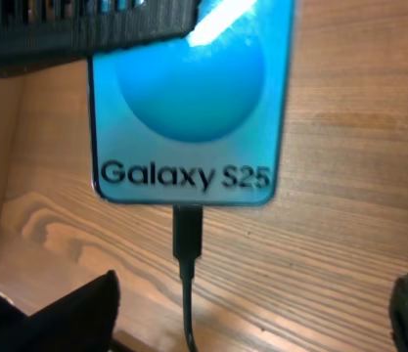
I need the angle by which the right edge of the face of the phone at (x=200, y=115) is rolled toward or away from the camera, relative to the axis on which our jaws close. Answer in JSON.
{"direction": "away", "degrees": 5}
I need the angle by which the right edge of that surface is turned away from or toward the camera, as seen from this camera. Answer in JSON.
{"direction": "toward", "degrees": 4}
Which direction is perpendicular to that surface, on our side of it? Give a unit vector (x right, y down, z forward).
x=-0.06, y=0.31, z=-0.95
